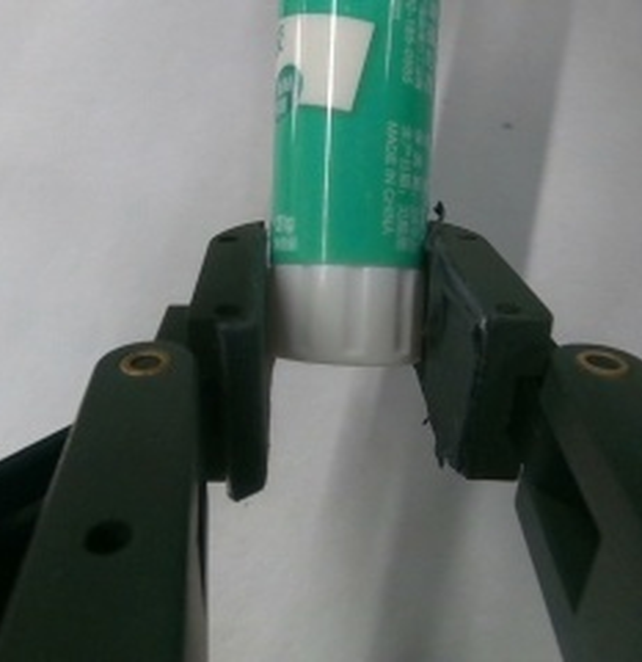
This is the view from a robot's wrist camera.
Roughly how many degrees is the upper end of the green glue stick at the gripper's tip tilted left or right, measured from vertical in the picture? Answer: 4 degrees right
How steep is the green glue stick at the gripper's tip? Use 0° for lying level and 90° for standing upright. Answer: 22 degrees
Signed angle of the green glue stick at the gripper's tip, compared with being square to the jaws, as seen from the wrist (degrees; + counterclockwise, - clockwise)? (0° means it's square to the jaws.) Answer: -4
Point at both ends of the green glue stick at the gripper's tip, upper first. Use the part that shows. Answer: (364,0) and (337,363)
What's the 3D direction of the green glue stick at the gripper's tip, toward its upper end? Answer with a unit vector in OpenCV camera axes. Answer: [0.07, -0.99, -0.11]
